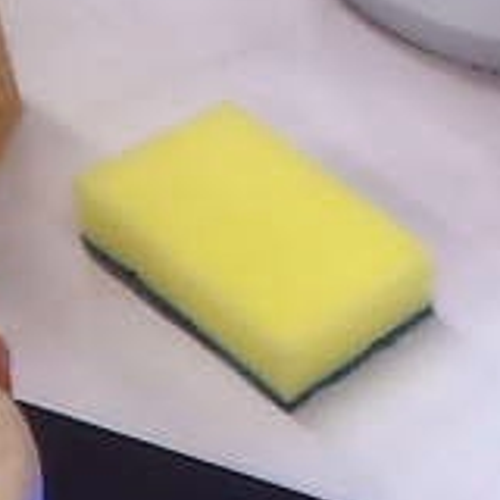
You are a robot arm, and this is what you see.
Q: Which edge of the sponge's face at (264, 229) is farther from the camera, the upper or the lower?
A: The upper edge.
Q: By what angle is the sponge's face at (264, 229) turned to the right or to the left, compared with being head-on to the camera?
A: To the left by 4 degrees.
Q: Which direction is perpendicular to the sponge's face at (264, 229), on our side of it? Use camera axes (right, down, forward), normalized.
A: x=-0.05, y=-0.72, z=-0.69
